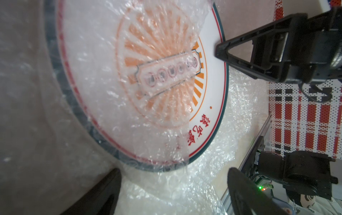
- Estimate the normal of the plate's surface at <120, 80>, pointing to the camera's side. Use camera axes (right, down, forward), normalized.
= (0.67, 0.07, -0.74)
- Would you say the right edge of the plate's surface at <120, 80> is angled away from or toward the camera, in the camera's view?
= away
